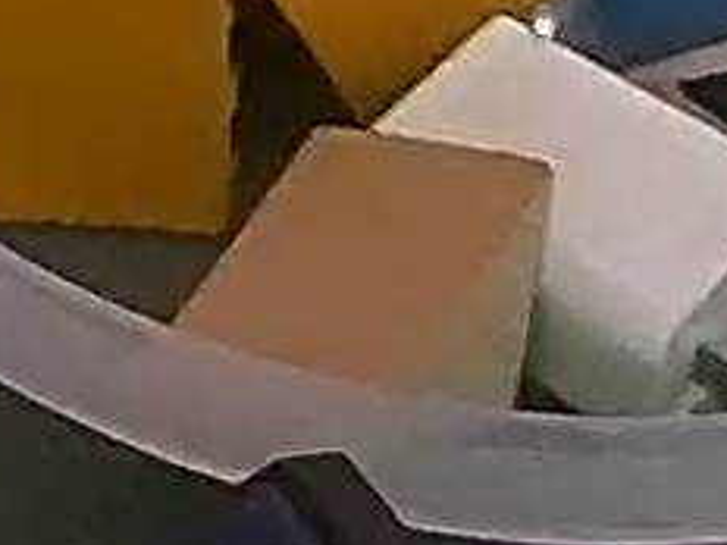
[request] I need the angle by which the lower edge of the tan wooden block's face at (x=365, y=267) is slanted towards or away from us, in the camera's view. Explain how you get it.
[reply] Normal (right, down, forward): [-0.16, -0.65, -0.74]
Result: 41 degrees towards
